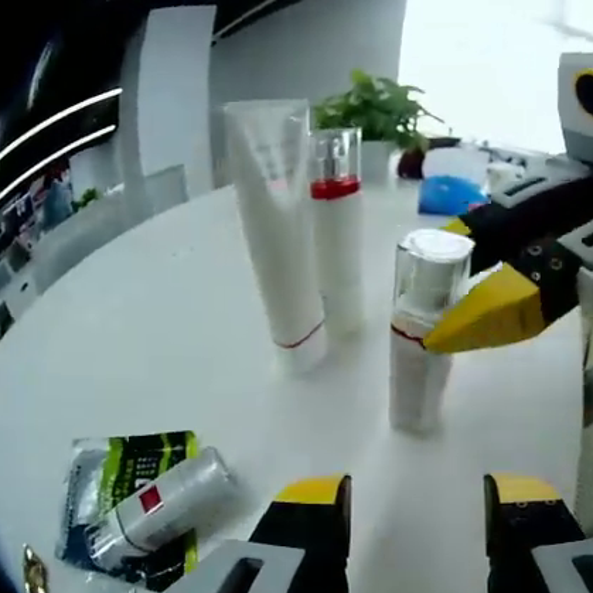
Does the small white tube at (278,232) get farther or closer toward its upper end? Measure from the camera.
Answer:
Closer.
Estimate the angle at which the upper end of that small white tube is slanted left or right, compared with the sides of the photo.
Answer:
Left by 10 degrees.
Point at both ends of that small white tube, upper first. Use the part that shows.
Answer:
(264,95) and (311,369)
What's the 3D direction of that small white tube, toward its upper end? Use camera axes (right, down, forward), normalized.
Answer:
(-0.21, -0.86, -0.47)
